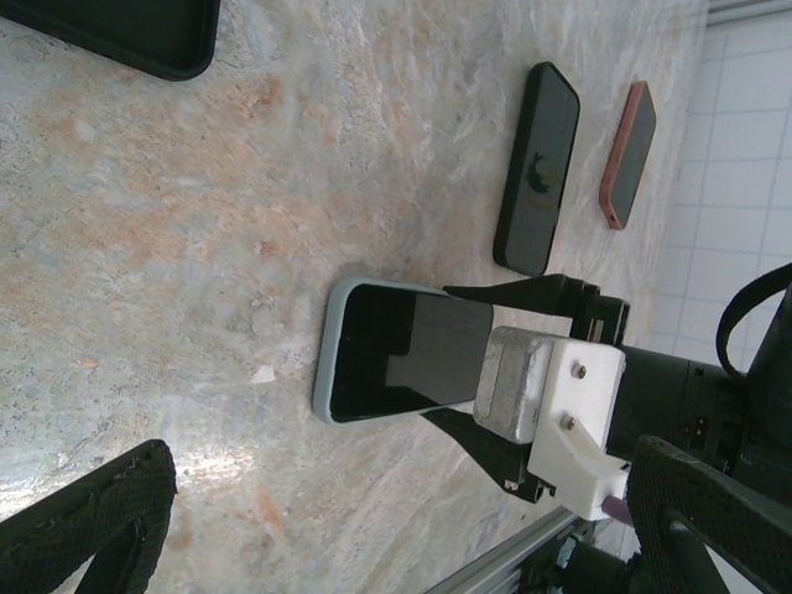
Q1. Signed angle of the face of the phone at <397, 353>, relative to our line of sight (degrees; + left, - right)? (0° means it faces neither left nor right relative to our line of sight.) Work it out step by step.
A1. Normal (right, down, forward): x=0.75, y=0.14, z=-0.65
Result: -50

